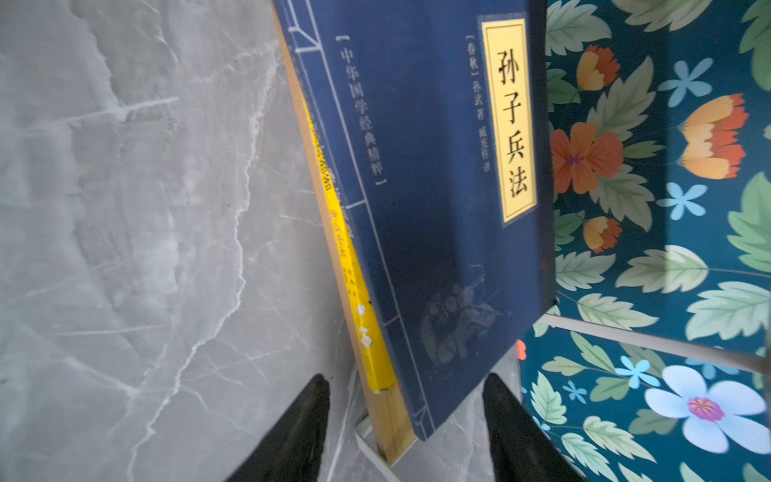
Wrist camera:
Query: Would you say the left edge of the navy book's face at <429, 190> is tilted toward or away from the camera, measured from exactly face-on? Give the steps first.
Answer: Normal (right, down, forward): (0.52, 0.13, -0.84)
Result: Toward the camera.
